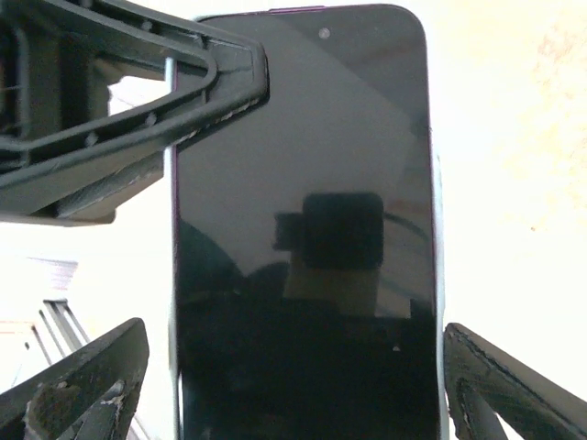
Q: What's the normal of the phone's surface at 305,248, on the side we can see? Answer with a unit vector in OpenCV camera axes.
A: (-0.10, -0.09, -0.99)
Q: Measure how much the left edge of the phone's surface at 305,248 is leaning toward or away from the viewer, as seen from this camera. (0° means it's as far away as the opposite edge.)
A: 4° away
